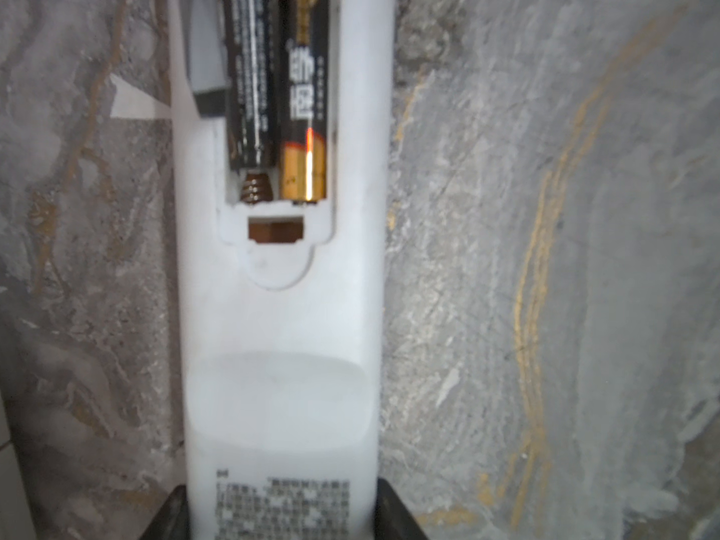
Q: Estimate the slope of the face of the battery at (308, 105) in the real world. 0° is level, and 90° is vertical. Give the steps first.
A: Normal (right, down, forward): (0.26, 0.00, -0.97)
Up: (0.23, 0.02, -0.97)
Result: 2 degrees
